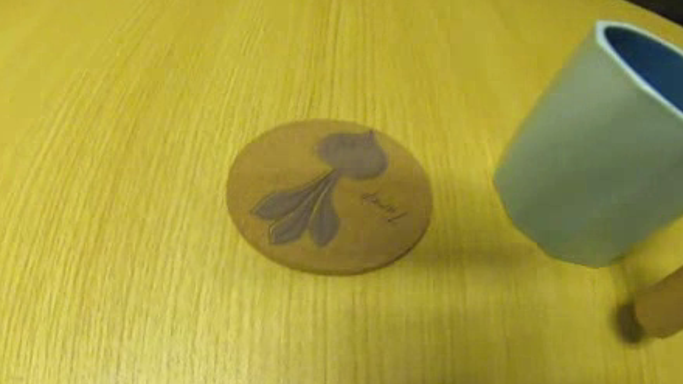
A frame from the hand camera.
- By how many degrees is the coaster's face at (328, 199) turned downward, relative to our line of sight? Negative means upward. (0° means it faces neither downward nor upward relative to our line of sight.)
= -35
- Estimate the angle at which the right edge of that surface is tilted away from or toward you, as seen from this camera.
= 7° away.
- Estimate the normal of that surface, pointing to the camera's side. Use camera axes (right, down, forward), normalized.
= (0.13, -0.58, -0.80)
